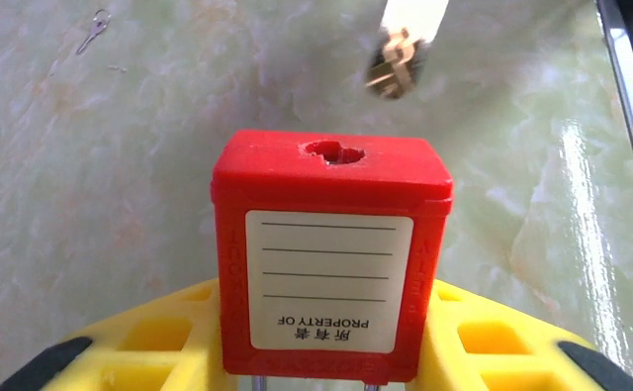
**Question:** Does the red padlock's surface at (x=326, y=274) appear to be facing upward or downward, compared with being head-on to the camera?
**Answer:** down

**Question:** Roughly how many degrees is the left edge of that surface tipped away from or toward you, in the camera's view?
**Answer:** 2° toward

